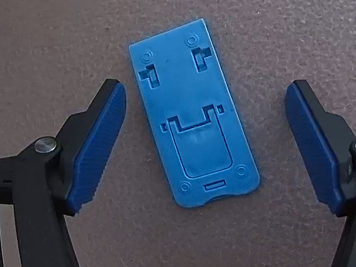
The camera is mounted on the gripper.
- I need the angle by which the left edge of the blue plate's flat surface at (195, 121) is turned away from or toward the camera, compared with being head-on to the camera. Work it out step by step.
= Normal (right, down, forward): x=-0.26, y=0.07, z=-0.96
Result: 12 degrees away
